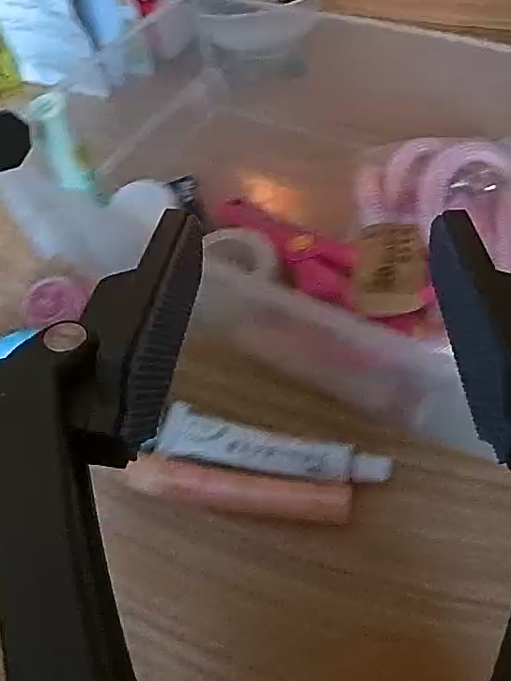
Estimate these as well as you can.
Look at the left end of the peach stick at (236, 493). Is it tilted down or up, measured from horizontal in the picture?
Up.
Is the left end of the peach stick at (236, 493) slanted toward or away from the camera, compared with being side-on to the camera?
Away from the camera.
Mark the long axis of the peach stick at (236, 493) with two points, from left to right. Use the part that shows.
(121, 467) and (352, 508)
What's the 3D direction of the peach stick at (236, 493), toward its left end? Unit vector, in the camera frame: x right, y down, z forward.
[-0.96, -0.11, 0.24]
